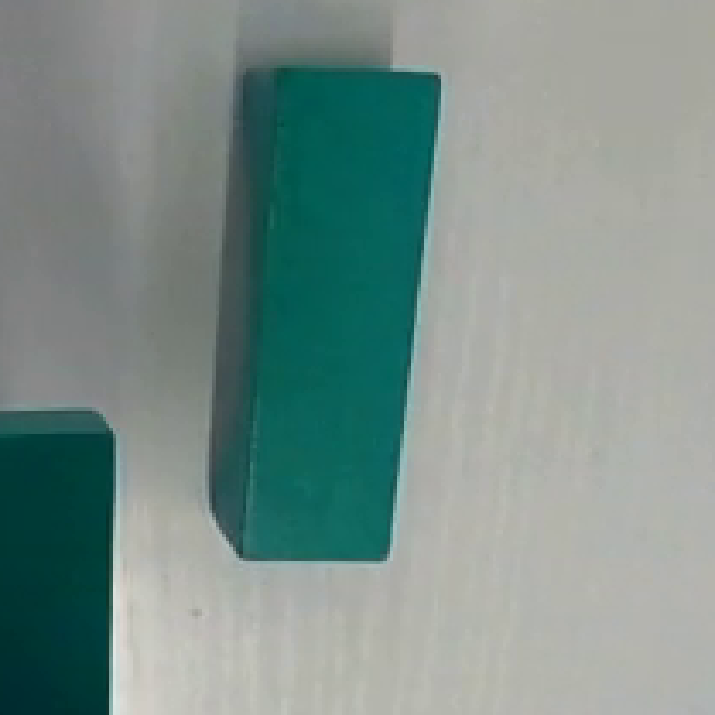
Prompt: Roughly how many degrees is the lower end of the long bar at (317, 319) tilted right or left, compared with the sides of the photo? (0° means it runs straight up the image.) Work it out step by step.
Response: Ends: lower (297, 563); upper (338, 59)
Result: 5° left.

